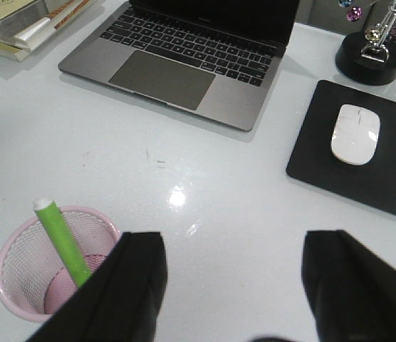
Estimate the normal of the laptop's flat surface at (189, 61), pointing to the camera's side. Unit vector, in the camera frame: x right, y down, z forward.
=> x=0.02, y=-0.56, z=-0.83
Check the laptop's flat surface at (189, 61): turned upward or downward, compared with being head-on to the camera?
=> upward
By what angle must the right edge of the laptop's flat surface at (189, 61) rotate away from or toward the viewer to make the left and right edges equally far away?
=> turn it toward the viewer by 1 deg
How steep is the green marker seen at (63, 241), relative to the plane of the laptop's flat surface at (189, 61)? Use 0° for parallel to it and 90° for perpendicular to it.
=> 60 deg
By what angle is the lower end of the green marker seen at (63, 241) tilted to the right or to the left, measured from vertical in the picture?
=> to the right by 28 deg
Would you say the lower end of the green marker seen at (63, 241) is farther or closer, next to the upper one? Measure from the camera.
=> farther
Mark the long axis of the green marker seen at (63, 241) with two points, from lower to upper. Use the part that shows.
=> (86, 283) and (40, 198)
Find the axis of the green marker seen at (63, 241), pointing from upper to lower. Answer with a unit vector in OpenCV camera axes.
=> x=0.23, y=0.85, z=0.47
